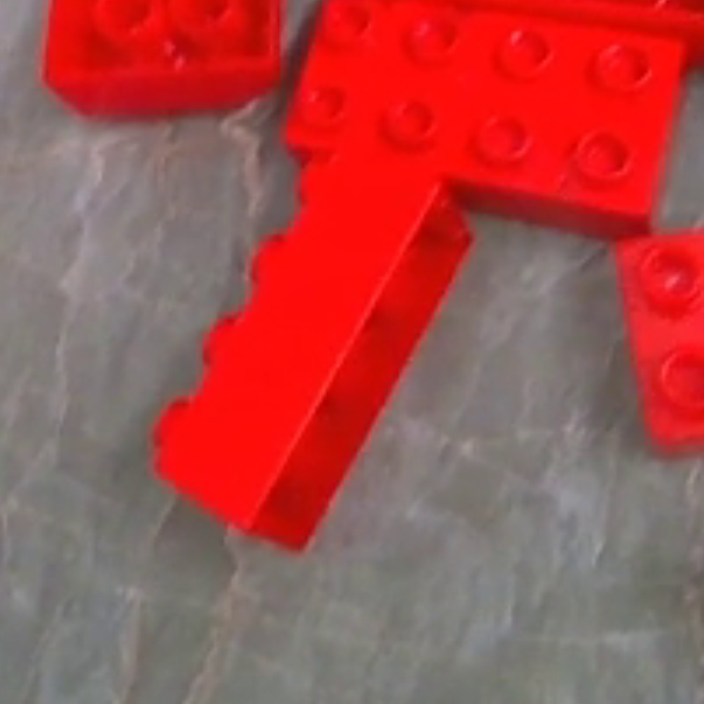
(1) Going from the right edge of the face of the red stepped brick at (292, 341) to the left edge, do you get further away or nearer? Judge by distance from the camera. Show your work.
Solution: Normal (right, down, forward): (-0.23, -0.21, -0.95)
Result: further away
